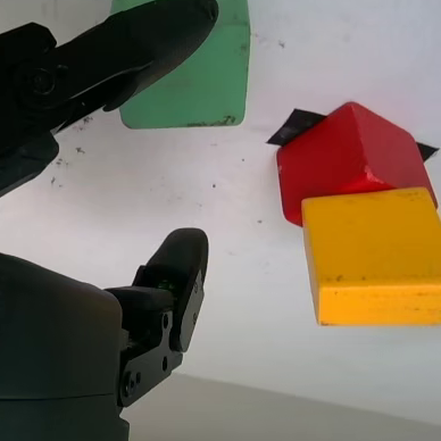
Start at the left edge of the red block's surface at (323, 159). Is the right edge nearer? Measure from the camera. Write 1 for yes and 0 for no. 1
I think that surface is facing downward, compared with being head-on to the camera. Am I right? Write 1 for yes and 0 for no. 0
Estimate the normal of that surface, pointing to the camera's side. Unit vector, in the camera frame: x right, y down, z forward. x=-0.75, y=-0.36, z=-0.55
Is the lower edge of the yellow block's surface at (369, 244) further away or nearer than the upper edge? Nearer.
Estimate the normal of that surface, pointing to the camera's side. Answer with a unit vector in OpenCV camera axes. x=-0.10, y=-0.47, z=-0.88
